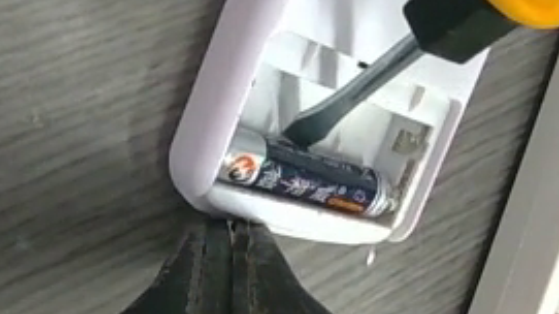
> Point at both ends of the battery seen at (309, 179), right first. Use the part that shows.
(395, 202) and (224, 156)
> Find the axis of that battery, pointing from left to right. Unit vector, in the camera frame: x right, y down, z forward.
(0.78, 0.22, 0.59)
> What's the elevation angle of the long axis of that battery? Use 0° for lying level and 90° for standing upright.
3 deg.
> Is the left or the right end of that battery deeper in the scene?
Right.
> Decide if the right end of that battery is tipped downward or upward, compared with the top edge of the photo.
Down.
